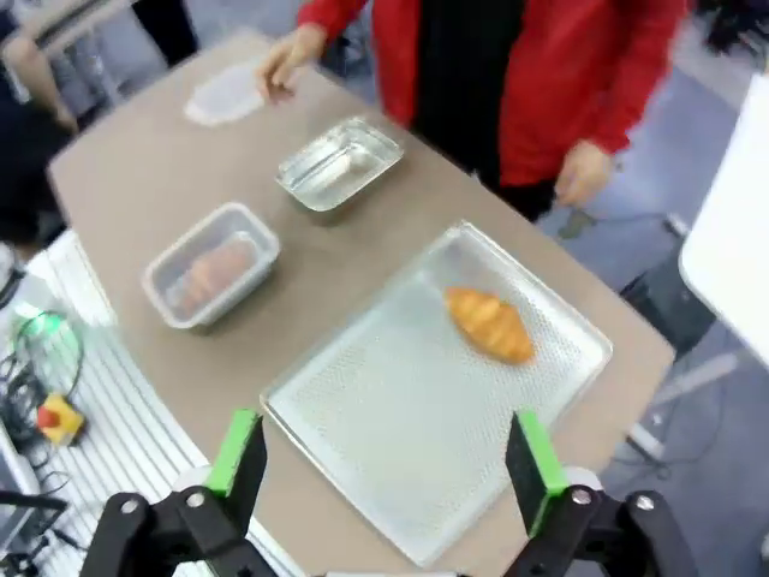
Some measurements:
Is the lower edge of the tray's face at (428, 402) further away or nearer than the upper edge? nearer
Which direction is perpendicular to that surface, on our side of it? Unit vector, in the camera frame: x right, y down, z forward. x=-0.01, y=-0.43, z=-0.90
